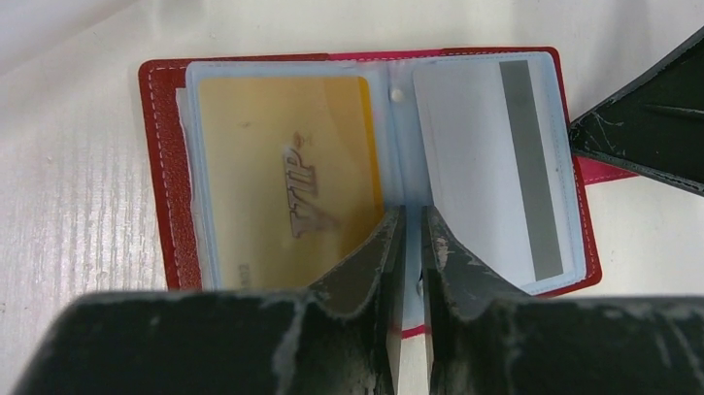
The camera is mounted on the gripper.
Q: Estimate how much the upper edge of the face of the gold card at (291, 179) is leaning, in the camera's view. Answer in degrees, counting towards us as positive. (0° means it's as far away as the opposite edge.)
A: -2
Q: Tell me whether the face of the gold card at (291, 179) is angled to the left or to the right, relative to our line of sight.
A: right
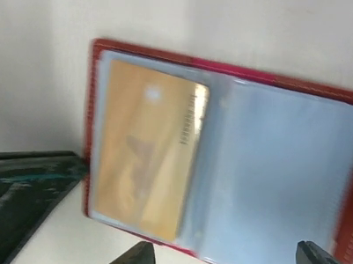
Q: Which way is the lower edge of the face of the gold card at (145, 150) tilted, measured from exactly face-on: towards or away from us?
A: away
